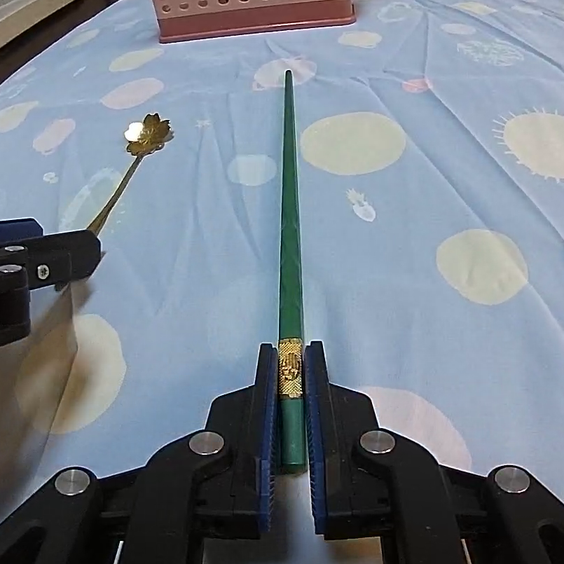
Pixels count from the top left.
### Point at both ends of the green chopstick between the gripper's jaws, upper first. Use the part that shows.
(289,70) and (291,471)

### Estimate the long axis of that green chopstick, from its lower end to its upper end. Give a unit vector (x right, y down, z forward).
(0.01, -0.75, 0.66)

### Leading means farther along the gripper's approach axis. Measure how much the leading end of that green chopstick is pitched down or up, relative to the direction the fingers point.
Up by 30 degrees

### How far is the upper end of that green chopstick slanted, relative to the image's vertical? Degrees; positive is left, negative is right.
0

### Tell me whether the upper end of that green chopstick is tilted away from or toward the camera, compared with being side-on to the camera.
Away from the camera

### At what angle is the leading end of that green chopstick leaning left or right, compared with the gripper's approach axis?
Left by 1 degree

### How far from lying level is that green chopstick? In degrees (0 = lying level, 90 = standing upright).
3 degrees

